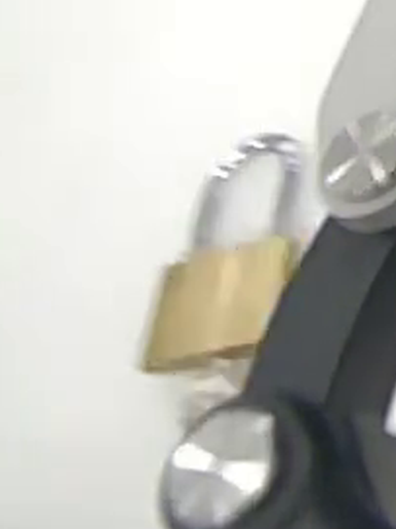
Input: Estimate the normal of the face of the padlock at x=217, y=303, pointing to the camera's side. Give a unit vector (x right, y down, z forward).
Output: [-0.65, -0.31, -0.69]
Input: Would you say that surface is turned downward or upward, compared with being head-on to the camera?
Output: Upward.
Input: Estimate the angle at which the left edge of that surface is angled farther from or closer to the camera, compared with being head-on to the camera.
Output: 42° farther from the camera.
